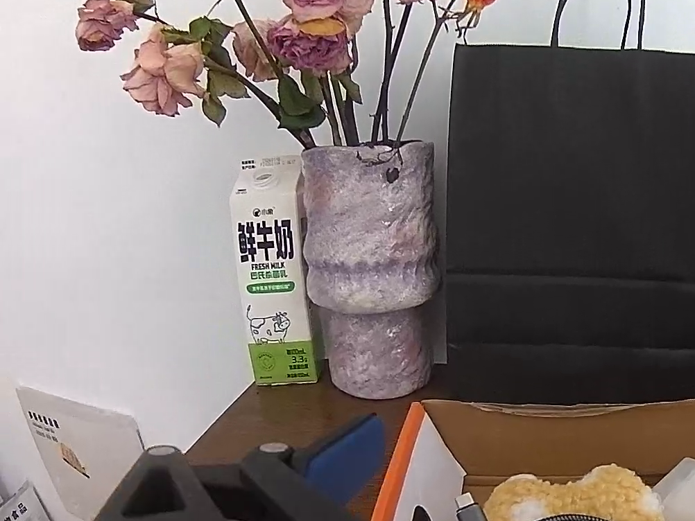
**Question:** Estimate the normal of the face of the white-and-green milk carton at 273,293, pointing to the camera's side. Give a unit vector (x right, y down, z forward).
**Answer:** (-0.11, 0.22, -0.97)

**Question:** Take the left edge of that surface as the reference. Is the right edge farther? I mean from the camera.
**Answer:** no

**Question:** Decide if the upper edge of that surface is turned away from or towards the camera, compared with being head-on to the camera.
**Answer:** towards

